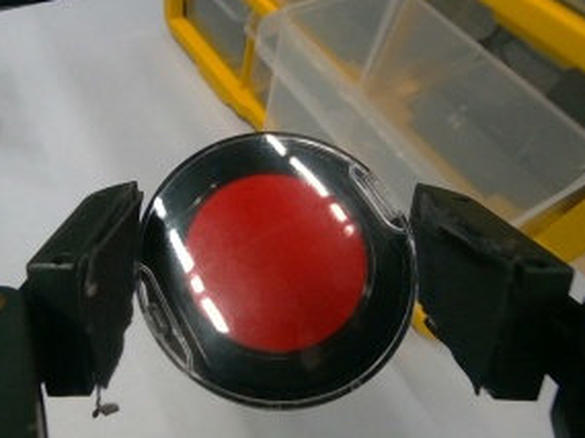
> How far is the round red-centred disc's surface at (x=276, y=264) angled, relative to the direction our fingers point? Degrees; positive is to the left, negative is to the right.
0
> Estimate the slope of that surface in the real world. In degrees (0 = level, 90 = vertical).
15°
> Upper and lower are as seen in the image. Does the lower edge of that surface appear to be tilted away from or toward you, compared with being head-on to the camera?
toward
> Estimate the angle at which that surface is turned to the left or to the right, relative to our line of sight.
right by 6°
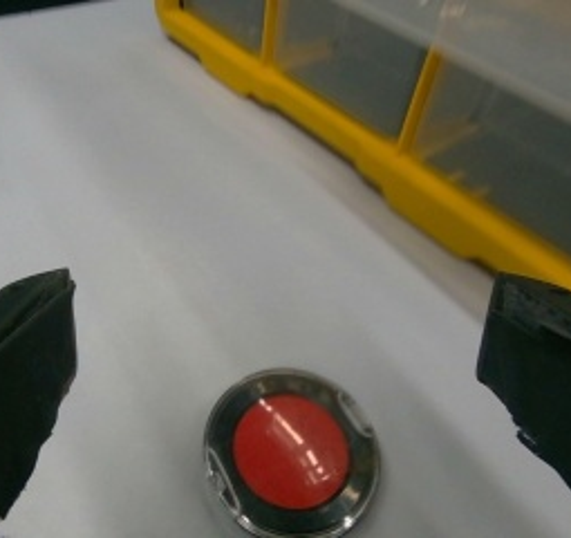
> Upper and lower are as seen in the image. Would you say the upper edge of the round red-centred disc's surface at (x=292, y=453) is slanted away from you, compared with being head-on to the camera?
yes
